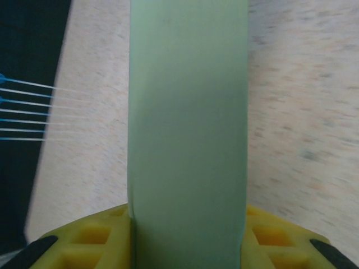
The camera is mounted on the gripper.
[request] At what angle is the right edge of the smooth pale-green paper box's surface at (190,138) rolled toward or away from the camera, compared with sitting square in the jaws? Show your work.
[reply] Normal (right, down, forward): [-0.11, 0.00, -0.99]
Line between the fingertips: [1.00, 0.00, -0.02]
Result: 5° toward
